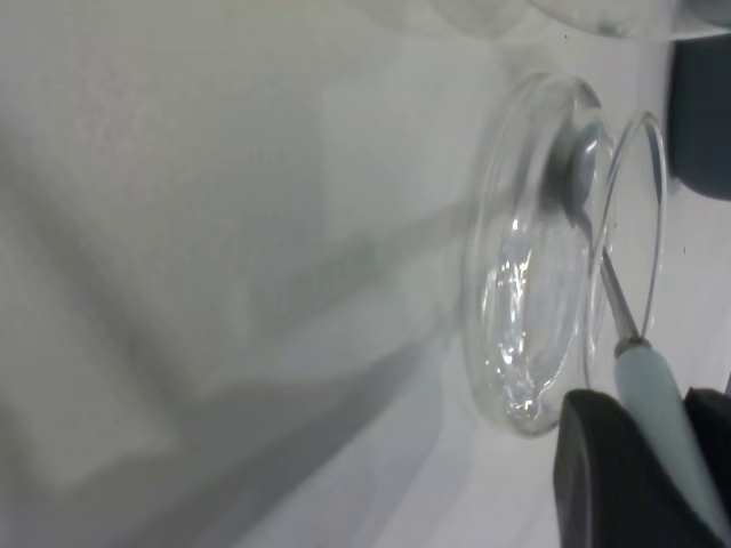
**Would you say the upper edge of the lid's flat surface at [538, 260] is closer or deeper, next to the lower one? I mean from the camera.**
Closer

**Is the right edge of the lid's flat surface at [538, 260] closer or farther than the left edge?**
Farther

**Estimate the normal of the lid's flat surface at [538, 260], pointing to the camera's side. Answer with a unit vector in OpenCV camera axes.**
[0.83, 0.12, -0.55]

